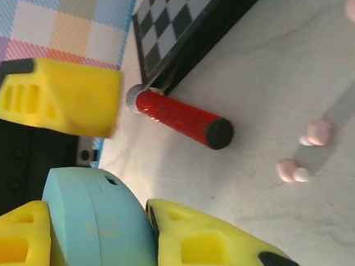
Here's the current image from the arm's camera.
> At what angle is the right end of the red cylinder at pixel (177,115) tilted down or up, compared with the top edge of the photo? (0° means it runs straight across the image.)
Down by 25°.
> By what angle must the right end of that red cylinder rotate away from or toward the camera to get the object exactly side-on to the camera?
Turn it away from the camera by 56°.
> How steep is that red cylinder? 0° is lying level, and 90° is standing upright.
2°.
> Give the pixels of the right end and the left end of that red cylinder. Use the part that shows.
(230,141) and (127,92)
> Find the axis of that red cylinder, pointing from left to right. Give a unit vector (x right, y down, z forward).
[0.53, 0.30, -0.79]
